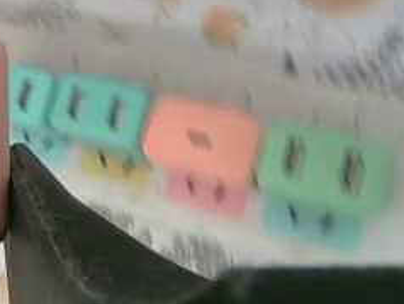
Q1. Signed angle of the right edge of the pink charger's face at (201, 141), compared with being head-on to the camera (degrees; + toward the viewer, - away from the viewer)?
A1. 9

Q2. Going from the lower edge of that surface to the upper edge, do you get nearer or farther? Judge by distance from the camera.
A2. Farther.

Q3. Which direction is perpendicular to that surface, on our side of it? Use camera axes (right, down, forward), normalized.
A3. (-0.16, -0.16, -0.98)

